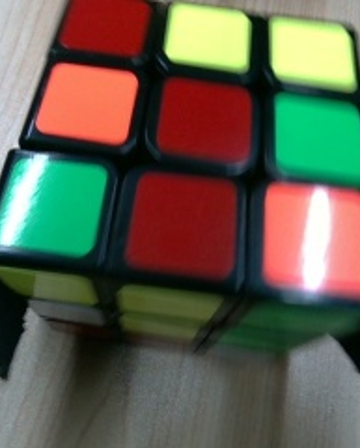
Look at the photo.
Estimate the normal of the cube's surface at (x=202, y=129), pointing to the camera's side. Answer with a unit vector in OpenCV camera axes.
(0.04, -0.34, -0.94)
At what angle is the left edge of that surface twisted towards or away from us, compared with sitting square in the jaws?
away from us by 3 degrees
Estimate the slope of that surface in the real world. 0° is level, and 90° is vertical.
6 degrees
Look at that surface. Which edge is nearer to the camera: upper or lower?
the lower edge
